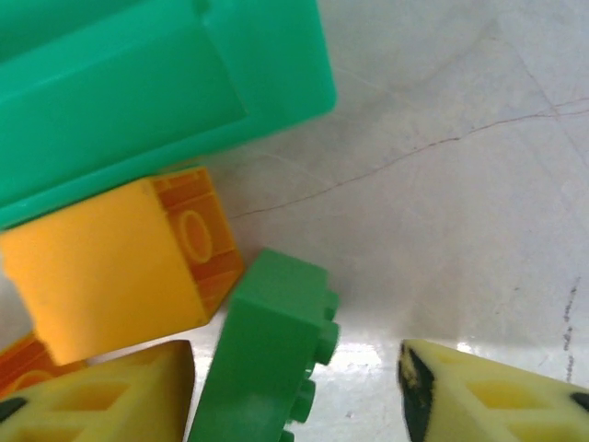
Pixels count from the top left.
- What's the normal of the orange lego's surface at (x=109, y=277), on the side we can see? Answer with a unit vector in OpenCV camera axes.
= x=-0.09, y=0.23, z=-0.97
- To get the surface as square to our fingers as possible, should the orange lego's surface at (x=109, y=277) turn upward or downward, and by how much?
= Turn it 13° downward.
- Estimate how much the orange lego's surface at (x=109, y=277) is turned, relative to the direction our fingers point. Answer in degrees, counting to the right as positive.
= -5
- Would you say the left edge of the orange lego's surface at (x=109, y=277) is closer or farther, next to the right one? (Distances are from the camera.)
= Farther.
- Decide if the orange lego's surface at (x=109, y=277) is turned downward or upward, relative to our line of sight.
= Downward.
